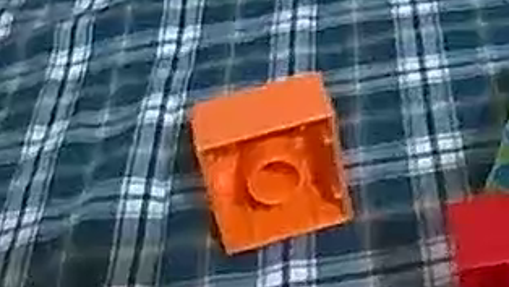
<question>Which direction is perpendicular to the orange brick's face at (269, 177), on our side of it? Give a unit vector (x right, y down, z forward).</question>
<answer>x=0.13, y=0.49, z=-0.86</answer>
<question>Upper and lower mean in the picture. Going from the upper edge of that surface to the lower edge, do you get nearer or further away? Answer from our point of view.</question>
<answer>Further away.</answer>
